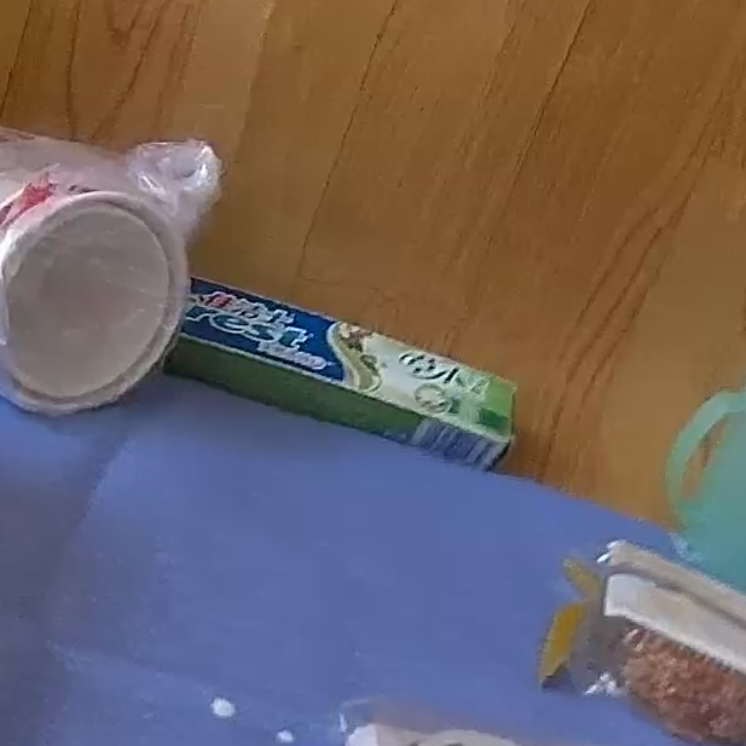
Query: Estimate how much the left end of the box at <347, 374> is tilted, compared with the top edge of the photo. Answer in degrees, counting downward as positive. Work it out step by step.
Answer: Ends: left <179, 319>; right <513, 435>
Result: -19
